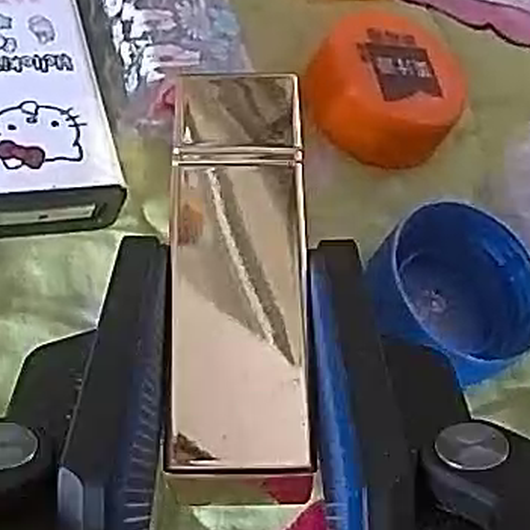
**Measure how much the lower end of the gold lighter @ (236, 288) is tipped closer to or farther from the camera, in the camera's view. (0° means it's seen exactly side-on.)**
29° closer to the camera

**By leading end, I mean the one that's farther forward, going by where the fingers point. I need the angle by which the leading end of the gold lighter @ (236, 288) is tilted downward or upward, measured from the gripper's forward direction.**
31° upward

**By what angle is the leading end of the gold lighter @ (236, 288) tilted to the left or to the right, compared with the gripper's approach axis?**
0°

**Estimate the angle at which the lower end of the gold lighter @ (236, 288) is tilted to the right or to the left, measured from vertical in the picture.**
0°

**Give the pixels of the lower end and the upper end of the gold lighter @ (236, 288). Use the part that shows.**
(236, 501) and (237, 74)

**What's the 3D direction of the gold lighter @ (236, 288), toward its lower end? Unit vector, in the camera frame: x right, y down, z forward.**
x=0.01, y=0.88, z=-0.48

